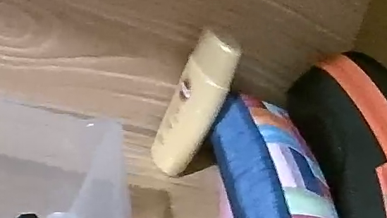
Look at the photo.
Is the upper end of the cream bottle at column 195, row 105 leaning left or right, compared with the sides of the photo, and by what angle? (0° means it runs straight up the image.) Right by 23°
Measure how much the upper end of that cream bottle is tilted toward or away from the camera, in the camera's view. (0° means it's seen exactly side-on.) Toward by 25°
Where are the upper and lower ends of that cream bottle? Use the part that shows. column 222, row 33 and column 162, row 174
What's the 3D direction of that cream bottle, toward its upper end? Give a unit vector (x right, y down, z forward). (0.39, -0.82, -0.43)
